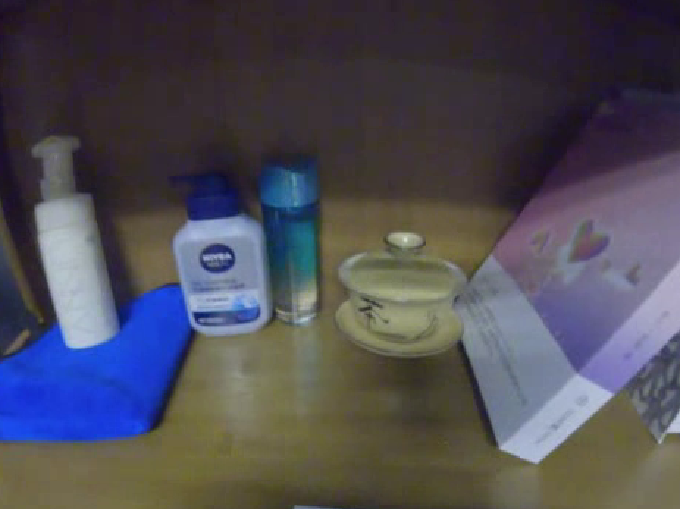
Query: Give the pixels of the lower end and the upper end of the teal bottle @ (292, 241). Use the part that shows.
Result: (302, 325) and (281, 160)
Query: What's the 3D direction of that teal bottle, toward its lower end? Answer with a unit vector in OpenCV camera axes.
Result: [0.04, 0.89, 0.45]
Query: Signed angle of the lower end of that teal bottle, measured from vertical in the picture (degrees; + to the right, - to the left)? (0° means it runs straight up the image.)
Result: 7
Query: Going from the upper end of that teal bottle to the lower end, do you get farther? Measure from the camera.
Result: Yes.
